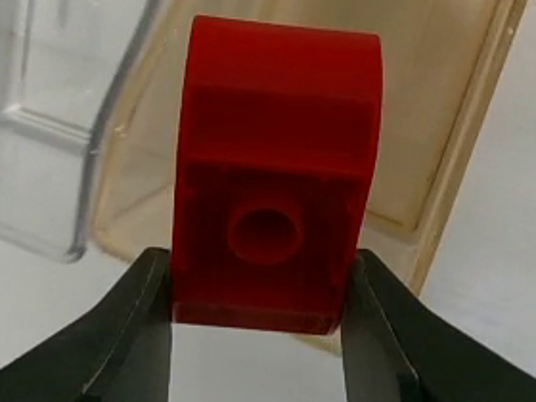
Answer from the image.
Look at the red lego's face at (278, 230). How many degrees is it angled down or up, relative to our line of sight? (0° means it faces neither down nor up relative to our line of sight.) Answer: down by 35 degrees
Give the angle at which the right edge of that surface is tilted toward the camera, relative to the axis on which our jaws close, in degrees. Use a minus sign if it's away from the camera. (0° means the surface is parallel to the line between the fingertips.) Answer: 1
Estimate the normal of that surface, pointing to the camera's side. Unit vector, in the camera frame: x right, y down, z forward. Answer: (-0.01, 0.54, -0.84)
